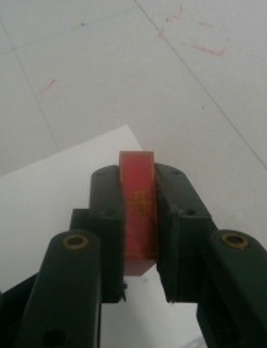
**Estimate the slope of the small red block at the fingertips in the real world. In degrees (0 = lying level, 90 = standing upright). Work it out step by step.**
Ends: upper x=138, y=150; lower x=141, y=274
Axis, lower to upper (right, down, forward): [-0.02, -0.88, 0.48]
Up: [0.04, -0.44, -0.90]
Result: 3°

